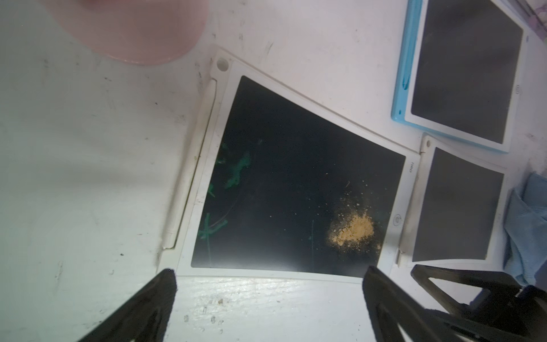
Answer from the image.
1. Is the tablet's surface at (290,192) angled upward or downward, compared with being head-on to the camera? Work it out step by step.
Normal (right, down, forward): x=0.38, y=0.12, z=-0.92
Result: Down
